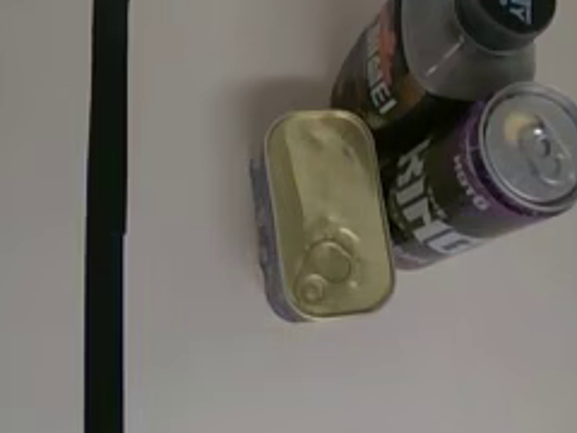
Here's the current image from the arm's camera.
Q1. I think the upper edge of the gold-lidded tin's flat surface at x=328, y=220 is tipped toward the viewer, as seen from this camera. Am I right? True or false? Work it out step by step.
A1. Normal (right, down, forward): [0.18, -0.16, -0.97]
Result: False

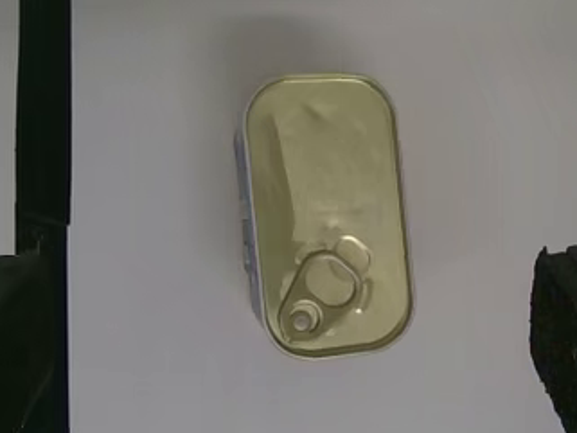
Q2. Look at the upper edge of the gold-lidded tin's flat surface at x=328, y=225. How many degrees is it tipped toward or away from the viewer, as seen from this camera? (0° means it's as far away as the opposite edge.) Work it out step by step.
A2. Normal (right, down, forward): [0.14, -0.02, -0.99]
Result: 0 deg

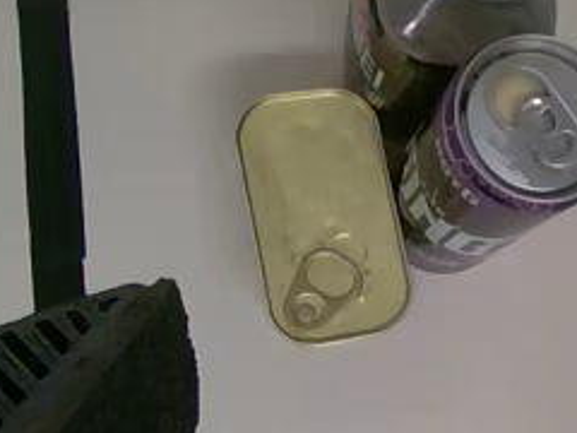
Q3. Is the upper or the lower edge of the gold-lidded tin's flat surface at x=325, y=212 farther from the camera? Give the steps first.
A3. Normal (right, down, forward): [0.01, -0.16, -0.99]
Result: Upper

